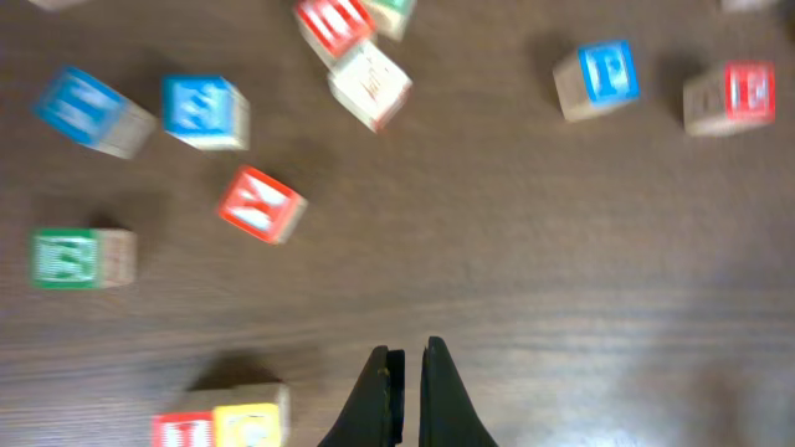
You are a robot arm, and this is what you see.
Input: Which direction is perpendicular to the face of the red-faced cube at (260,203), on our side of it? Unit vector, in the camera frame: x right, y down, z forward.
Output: (0.07, -0.02, -1.00)
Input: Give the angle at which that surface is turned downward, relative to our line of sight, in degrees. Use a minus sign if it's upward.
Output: -4
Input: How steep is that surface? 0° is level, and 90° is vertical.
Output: 1 deg.
